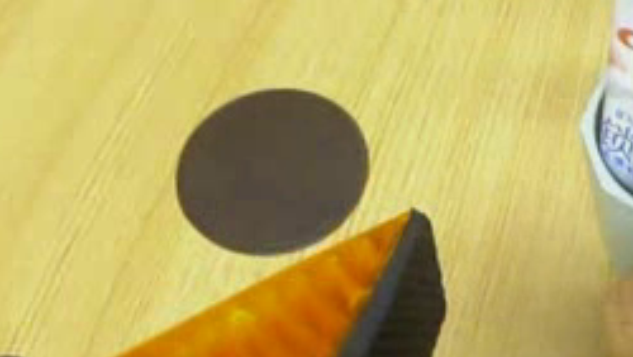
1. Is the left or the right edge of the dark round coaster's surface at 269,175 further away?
Left.
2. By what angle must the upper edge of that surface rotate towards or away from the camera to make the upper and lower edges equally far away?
Turn it towards the camera by 27°.
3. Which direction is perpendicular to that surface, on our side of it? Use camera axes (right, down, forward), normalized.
[-0.33, -0.41, -0.85]
